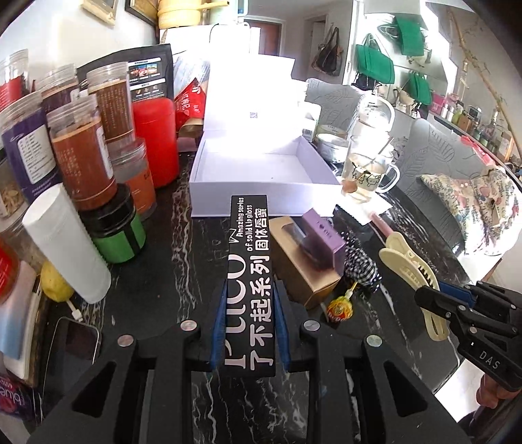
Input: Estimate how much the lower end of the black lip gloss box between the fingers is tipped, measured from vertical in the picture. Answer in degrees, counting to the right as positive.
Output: 1
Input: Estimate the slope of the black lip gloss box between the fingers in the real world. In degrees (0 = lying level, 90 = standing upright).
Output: 10°
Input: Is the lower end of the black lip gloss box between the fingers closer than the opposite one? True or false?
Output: True
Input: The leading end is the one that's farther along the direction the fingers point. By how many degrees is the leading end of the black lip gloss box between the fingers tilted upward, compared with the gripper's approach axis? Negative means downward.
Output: 40
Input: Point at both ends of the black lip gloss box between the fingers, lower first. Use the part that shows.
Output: (252, 378) and (248, 195)
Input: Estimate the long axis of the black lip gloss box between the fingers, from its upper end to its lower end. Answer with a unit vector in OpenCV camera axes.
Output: (0.05, 0.80, -0.60)
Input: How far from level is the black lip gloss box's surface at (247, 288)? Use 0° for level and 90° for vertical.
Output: 11°
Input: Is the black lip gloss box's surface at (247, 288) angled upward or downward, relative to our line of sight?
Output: Upward
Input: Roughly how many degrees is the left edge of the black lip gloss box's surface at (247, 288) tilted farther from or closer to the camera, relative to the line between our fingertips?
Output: 3° farther from the camera
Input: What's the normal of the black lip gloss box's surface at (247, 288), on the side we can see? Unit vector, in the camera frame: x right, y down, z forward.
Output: (0.02, -0.60, -0.80)
